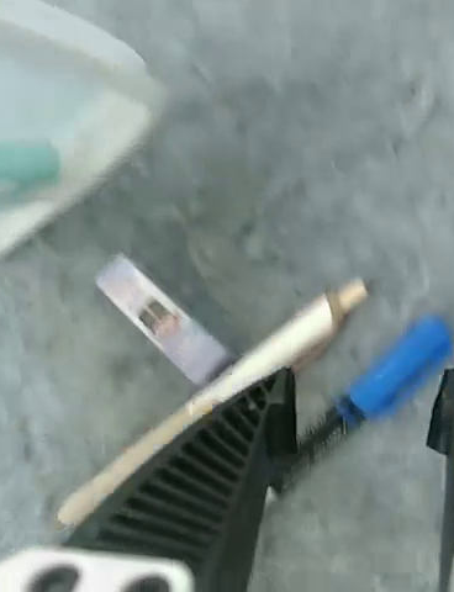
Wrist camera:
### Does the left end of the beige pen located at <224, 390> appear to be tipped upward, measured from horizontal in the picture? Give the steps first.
Ends: left <55, 515>; right <365, 285>
Result: no

